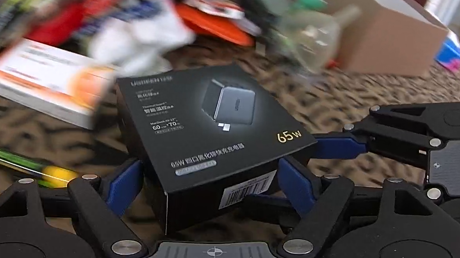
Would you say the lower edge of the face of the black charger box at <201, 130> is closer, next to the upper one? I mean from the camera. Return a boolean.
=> true
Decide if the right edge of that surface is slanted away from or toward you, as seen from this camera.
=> away
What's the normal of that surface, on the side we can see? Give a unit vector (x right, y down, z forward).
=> (0.22, -0.66, -0.72)
